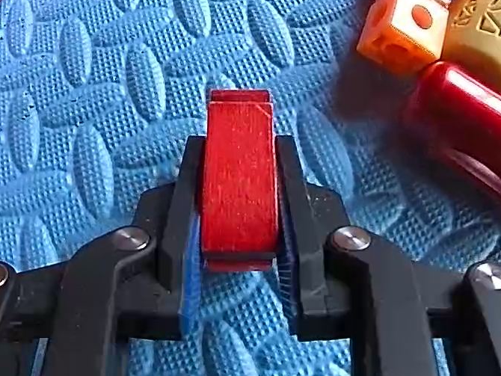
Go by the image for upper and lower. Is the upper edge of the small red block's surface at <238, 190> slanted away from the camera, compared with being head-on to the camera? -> yes
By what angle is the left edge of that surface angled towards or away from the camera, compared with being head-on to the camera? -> 3 degrees away
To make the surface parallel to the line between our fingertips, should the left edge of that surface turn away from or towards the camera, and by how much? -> turn it 3 degrees towards the camera
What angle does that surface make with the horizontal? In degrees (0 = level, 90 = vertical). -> 1 degree
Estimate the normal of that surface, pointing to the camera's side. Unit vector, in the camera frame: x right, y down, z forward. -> x=-0.03, y=-0.30, z=-0.95
